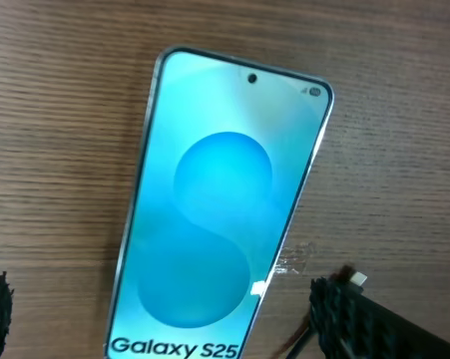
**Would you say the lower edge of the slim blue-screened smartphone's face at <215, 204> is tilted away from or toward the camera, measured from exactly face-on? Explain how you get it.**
Normal (right, down, forward): (0.29, 0.32, -0.90)
Result: Away.

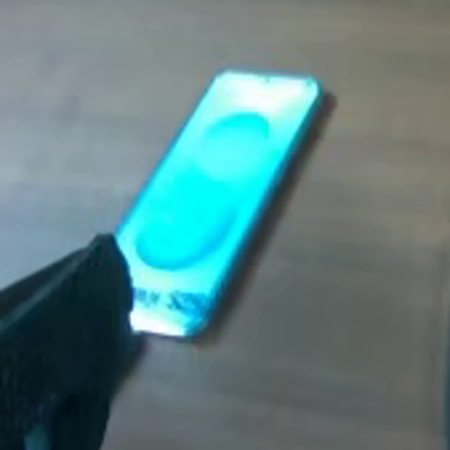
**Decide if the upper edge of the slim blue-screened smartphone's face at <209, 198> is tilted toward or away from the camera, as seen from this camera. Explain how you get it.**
Normal (right, down, forward): (-0.37, -0.54, -0.75)
Result: Away.

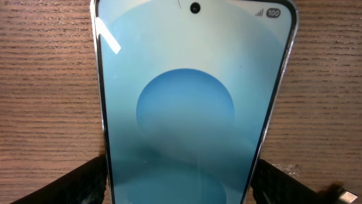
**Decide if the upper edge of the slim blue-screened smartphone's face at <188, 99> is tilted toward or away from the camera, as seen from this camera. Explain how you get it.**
Normal (right, down, forward): (0.03, 0.36, -0.93)
Result: Toward.

